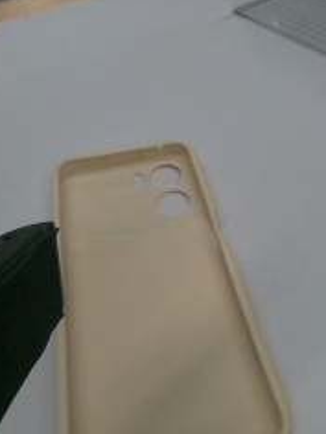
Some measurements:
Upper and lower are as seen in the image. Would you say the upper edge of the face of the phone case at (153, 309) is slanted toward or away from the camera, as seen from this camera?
Away.
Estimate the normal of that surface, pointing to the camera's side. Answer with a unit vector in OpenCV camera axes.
(-0.05, -0.64, -0.76)
